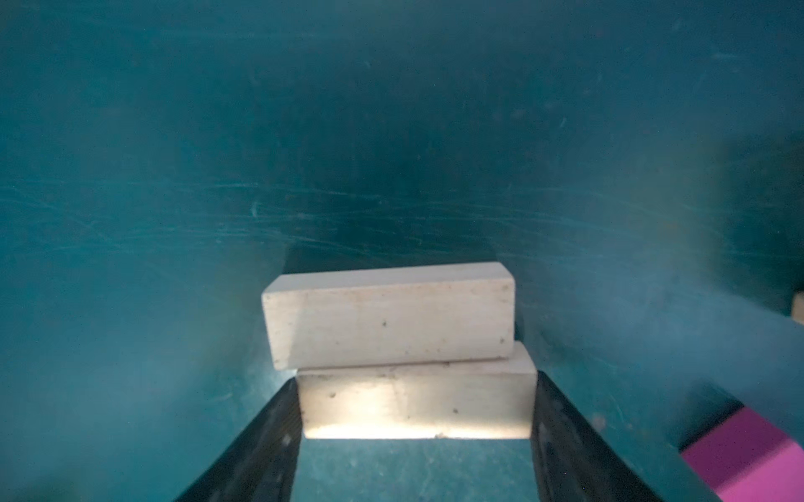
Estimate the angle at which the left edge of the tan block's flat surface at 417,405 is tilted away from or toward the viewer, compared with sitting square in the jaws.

Away by 3°

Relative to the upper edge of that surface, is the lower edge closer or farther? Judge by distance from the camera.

Farther

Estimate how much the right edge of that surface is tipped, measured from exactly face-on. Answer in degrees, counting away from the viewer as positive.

0

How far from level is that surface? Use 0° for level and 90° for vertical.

2°

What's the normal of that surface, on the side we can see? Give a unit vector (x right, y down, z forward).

(-0.05, 0.26, -0.96)

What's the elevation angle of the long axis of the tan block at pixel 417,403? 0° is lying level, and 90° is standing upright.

2°

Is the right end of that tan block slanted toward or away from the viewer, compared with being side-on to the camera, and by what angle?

Toward by 2°

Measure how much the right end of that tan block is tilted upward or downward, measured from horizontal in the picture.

Up by 1°

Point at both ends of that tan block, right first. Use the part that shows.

543,400 and 293,406

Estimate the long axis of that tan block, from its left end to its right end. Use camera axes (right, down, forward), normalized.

(1.00, -0.04, -0.06)

